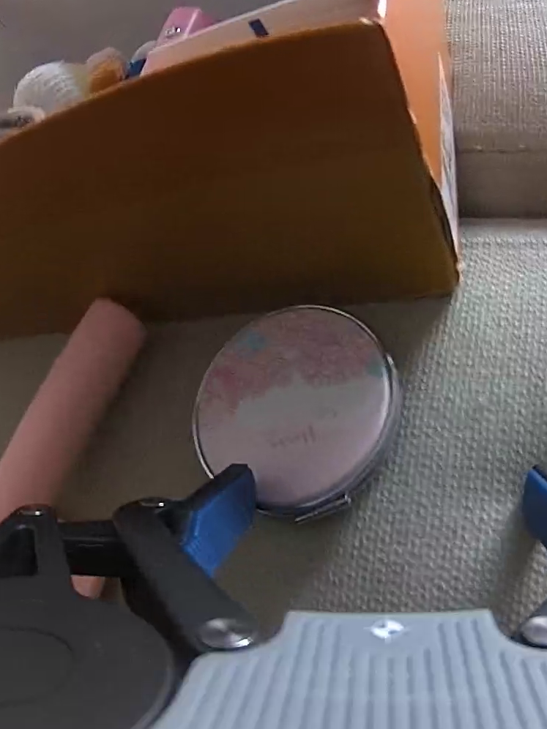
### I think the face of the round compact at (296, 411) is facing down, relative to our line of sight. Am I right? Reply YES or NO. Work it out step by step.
Normal (right, down, forward): (-0.41, -0.43, -0.81)
Result: NO

